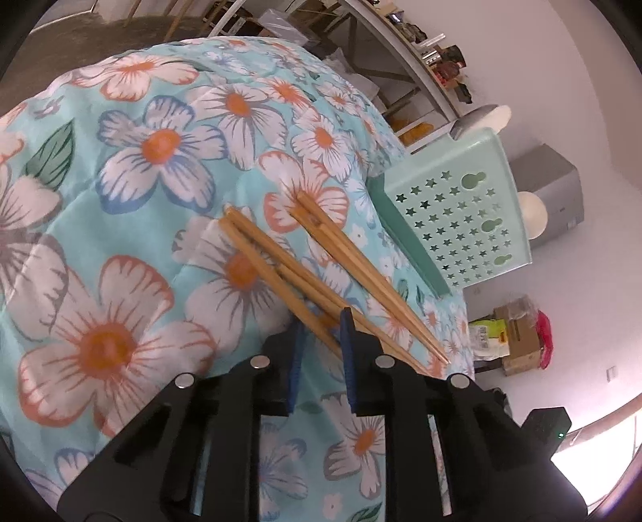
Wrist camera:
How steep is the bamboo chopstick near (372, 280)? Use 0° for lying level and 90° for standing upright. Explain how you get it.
Ends: upper (292, 199); lower (448, 362)
Axis, lower to upper (right, down, forward): (-0.66, -0.61, -0.44)
Up: (0.72, -0.29, -0.64)
Result: 1 degree.
